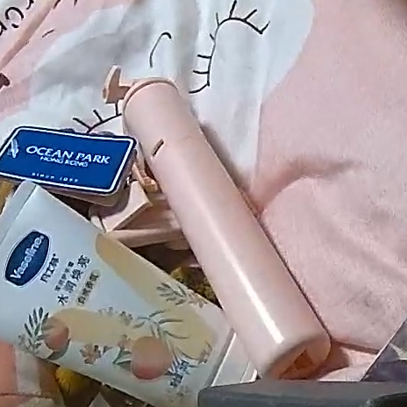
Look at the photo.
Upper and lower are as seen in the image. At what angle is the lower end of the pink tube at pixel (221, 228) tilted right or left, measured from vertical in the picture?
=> right by 29°
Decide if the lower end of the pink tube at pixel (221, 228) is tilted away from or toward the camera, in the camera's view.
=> toward
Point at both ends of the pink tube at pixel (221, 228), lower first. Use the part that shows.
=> (304, 377) and (141, 78)
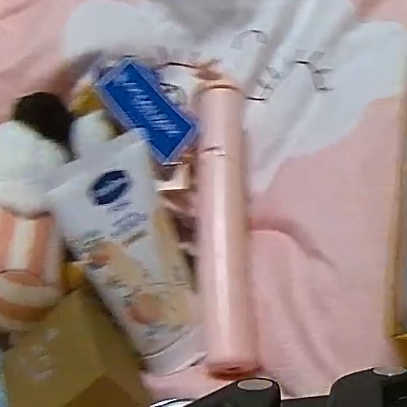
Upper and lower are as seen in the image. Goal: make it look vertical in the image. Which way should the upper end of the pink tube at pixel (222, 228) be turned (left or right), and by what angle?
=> turn it right by 3°
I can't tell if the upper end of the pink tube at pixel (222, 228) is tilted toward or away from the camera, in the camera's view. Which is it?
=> away
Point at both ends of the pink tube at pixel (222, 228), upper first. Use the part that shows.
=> (220, 79) and (235, 377)
